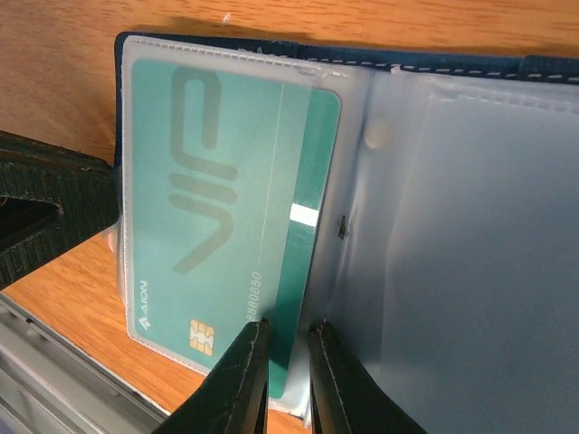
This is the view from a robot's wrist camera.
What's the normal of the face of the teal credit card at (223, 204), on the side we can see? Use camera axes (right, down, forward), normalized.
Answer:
(-0.39, 0.28, -0.88)
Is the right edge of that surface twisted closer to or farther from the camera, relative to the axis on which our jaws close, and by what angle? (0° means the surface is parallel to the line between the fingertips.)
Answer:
23 degrees closer
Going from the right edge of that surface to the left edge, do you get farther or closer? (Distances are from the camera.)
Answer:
farther
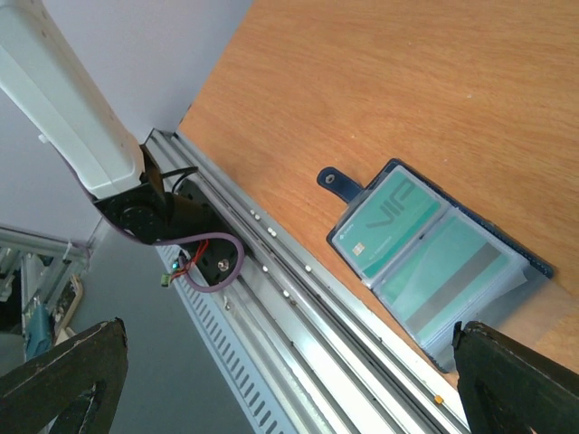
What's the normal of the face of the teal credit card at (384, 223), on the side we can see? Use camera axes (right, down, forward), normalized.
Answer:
(-0.63, -0.28, -0.73)
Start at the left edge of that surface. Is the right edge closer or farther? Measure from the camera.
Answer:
closer
